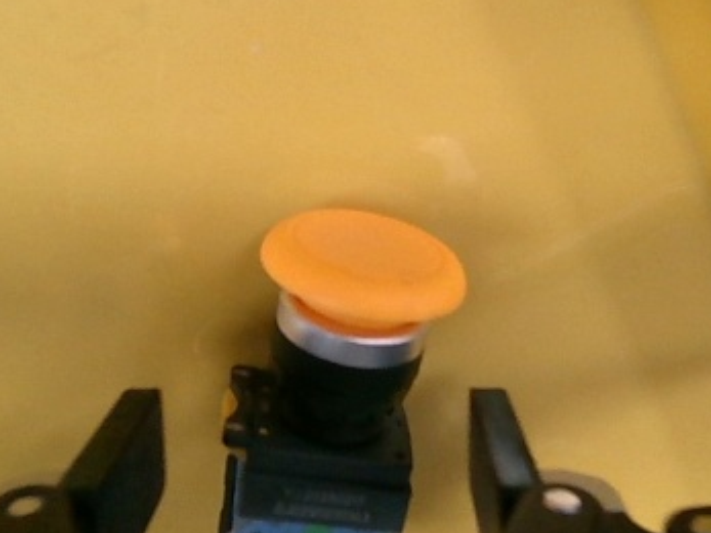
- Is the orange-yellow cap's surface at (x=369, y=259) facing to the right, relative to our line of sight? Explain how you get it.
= Normal (right, down, forward): [0.09, -0.86, -0.50]
Result: Yes.
